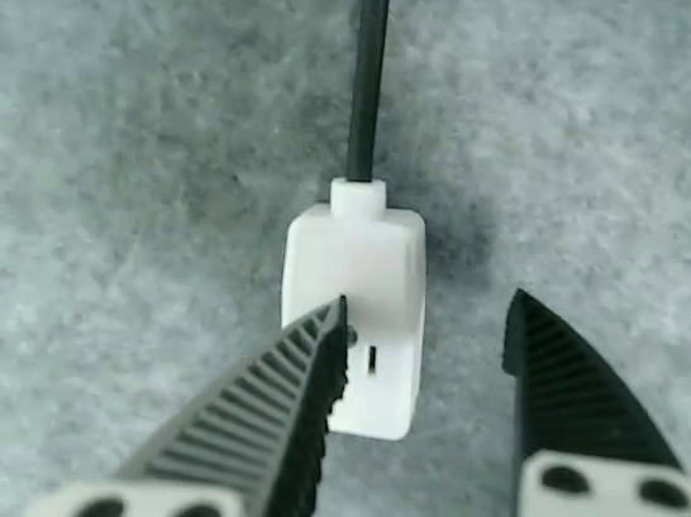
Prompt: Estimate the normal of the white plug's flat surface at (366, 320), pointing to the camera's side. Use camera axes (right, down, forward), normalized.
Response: [-0.22, 0.30, -0.93]

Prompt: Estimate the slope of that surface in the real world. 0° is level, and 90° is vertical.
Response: 5°.

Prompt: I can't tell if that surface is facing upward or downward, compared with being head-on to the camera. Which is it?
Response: Down.

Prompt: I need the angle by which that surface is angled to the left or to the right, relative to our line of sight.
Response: Left by 12°.

